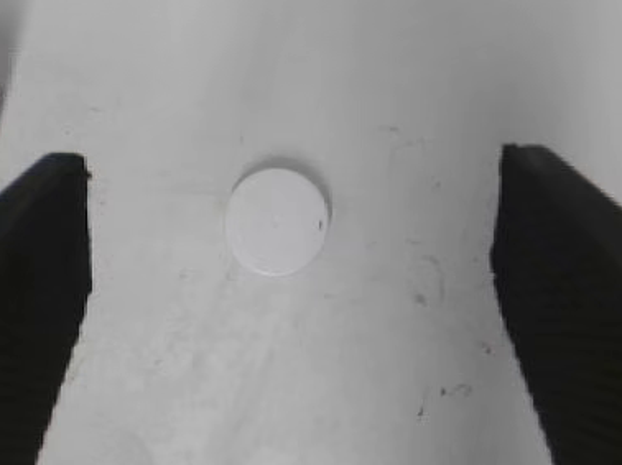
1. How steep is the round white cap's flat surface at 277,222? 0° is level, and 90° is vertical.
1 degree
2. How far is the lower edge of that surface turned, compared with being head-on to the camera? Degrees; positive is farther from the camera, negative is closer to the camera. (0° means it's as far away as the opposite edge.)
4
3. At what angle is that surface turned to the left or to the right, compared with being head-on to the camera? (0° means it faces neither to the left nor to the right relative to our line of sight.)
3 degrees left
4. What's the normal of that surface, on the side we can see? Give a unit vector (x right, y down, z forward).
[-0.01, 0.08, -1.00]
